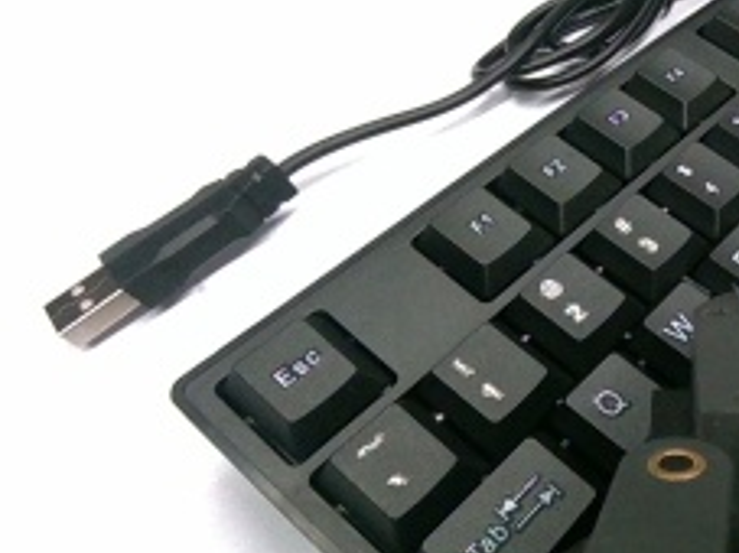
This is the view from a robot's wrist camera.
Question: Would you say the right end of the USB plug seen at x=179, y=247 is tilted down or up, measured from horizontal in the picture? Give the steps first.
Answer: Ends: right x=283, y=172; left x=59, y=333
Result: Up

